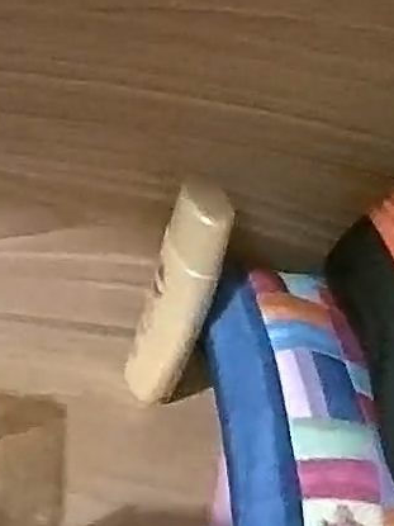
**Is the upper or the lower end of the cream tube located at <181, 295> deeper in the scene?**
lower

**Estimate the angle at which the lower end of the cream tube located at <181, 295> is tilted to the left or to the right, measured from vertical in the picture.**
19 degrees left

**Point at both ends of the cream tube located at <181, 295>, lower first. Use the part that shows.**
<140, 401> and <214, 186>

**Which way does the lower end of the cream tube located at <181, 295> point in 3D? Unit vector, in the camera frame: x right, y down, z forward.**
(-0.29, 0.81, 0.51)

